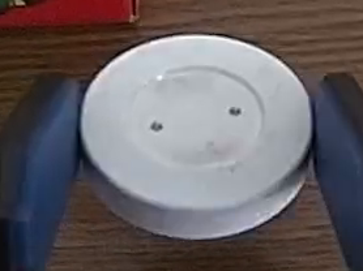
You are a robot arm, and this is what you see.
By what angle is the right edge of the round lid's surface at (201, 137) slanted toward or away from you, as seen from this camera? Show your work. Normal (right, down, forward): x=-0.05, y=-0.57, z=-0.82
Result: toward me by 2°
